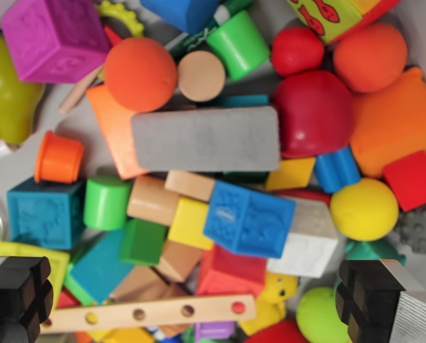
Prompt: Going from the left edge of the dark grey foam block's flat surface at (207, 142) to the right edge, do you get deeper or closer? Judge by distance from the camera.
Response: Closer

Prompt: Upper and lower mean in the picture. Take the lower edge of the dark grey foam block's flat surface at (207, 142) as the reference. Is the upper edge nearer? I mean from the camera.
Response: Yep

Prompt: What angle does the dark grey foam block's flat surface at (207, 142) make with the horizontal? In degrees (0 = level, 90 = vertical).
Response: 17 degrees

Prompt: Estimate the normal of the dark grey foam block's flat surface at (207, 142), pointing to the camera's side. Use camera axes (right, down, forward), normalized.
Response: x=-0.28, y=0.32, z=-0.91

